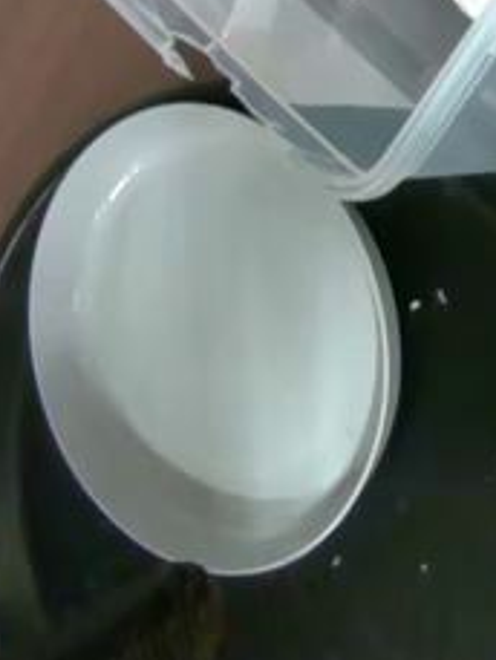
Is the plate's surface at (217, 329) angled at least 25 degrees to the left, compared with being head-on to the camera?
yes
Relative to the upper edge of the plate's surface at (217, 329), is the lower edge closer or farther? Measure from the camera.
farther
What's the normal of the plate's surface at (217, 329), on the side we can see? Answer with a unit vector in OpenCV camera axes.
(-0.69, 0.15, -0.71)
